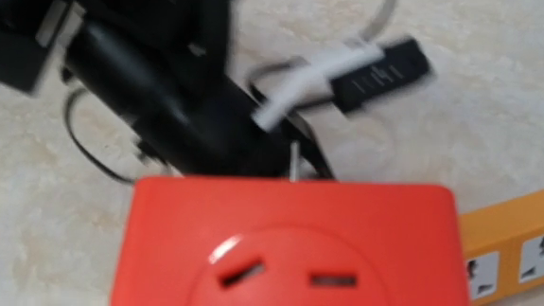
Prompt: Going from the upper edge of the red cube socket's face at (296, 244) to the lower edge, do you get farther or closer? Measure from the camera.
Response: Closer

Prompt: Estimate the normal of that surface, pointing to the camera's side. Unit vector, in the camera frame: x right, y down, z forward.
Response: [-0.03, -0.54, -0.84]

